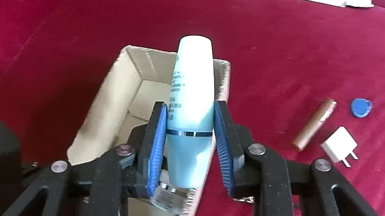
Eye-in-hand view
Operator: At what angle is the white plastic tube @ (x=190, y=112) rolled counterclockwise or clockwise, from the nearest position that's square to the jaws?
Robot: 4 deg clockwise
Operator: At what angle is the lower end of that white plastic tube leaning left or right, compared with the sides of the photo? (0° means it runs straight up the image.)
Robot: 4 deg left
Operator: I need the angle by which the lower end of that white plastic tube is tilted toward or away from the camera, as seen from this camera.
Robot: 0 deg
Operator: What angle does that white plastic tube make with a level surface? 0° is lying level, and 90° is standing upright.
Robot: 24 deg
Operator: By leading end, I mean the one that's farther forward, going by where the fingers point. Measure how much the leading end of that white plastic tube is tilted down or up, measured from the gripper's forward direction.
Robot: 60 deg up
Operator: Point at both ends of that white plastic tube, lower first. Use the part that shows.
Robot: (x=185, y=188) and (x=195, y=35)
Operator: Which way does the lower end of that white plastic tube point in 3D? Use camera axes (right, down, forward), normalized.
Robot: [-0.06, 1.00, -0.02]
